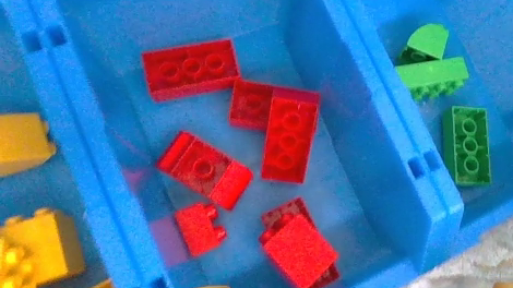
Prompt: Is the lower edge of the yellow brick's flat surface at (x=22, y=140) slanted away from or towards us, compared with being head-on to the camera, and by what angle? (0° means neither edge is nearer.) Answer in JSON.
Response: {"direction": "towards", "degrees": 24}

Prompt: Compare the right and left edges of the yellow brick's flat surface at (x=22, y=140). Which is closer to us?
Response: Left

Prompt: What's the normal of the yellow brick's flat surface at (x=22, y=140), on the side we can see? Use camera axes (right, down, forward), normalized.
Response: x=0.68, y=-0.38, z=-0.63

